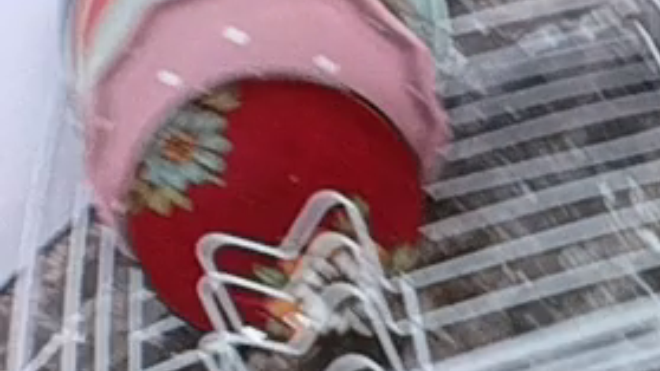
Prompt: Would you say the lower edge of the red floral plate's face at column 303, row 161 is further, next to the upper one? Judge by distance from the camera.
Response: yes

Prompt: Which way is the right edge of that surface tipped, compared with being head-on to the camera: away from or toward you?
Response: toward

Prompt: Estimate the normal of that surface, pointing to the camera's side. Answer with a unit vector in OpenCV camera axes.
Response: x=-0.10, y=0.45, z=-0.89

